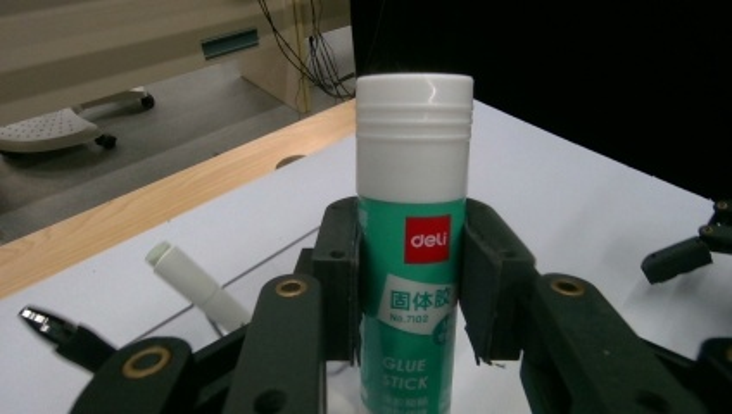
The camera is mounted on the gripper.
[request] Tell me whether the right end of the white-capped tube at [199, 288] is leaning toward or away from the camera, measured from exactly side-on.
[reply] away
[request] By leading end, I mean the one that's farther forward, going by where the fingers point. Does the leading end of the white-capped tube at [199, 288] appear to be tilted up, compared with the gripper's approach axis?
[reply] no
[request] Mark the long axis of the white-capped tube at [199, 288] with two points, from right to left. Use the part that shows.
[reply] [243, 326] and [153, 248]
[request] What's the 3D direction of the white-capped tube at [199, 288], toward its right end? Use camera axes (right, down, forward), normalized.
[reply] [0.49, 0.72, 0.49]
